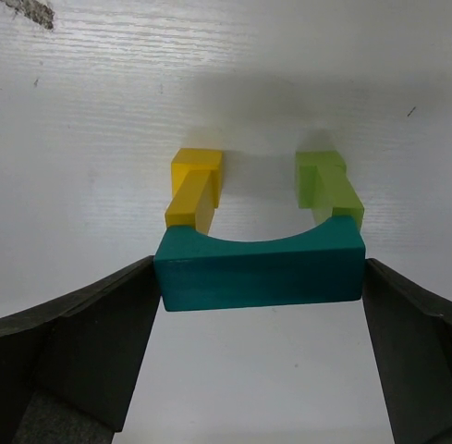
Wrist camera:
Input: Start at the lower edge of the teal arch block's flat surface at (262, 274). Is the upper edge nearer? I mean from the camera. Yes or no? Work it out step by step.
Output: Normal (right, down, forward): [-0.06, 0.42, -0.90]
Result: yes
